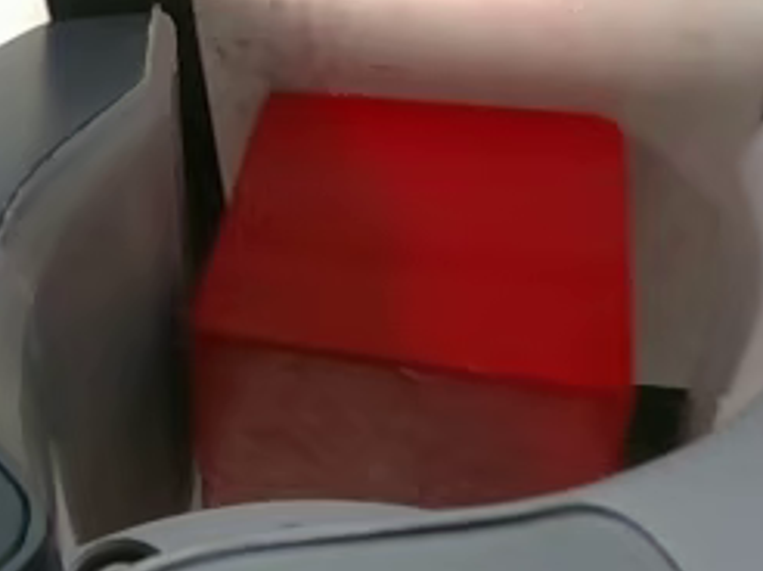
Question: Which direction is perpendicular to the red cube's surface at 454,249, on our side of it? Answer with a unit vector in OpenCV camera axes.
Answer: x=0.03, y=-0.68, z=-0.73

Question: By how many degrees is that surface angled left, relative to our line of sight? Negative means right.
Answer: -6

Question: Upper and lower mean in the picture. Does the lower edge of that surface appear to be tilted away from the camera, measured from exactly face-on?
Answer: nope

